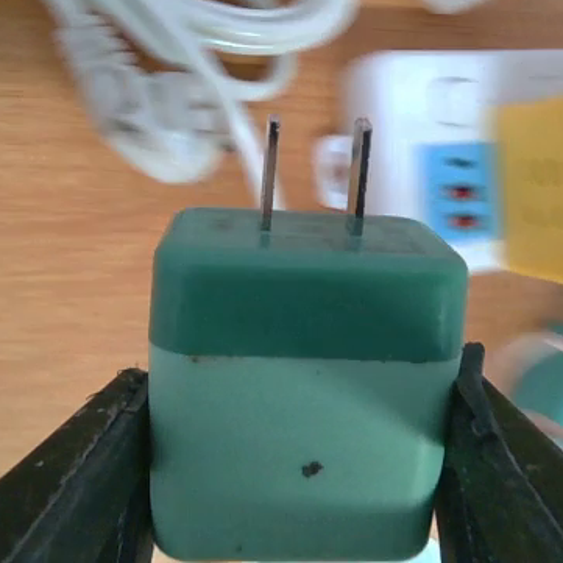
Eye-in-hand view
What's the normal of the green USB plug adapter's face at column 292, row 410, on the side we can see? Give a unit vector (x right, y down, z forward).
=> [0.06, 0.34, -0.94]
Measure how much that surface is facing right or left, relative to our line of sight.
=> Right by 5 degrees
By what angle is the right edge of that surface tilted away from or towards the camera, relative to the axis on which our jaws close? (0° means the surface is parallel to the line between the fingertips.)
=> Away by 5 degrees
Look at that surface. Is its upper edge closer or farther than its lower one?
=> Closer
